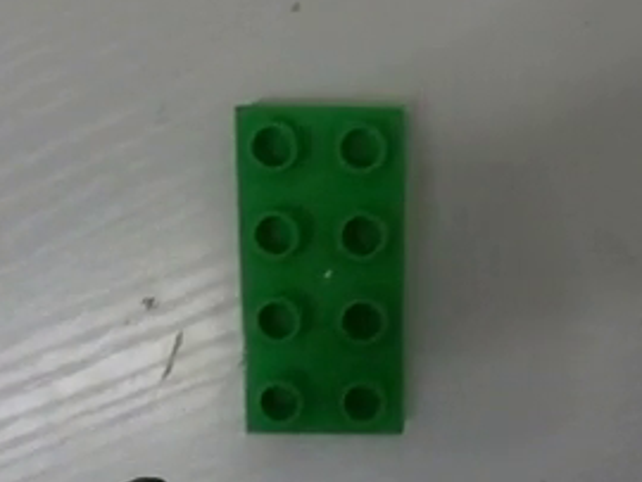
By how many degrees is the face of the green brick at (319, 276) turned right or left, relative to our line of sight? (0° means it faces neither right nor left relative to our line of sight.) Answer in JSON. {"direction": "left", "degrees": 6}
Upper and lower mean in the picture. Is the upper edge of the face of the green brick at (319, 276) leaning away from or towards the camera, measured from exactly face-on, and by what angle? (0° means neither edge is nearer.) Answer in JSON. {"direction": "towards", "degrees": 6}
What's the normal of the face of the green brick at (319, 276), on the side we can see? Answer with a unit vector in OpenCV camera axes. [-0.10, 0.07, -0.99]
